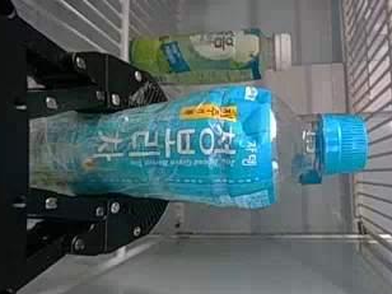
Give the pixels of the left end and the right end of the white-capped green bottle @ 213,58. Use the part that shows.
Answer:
130,64 and 291,53
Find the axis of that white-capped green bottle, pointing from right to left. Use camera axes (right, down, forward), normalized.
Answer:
[-0.96, 0.05, 0.29]
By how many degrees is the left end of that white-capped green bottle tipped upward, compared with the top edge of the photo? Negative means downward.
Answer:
-4
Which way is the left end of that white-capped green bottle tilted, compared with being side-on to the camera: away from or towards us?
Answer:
away
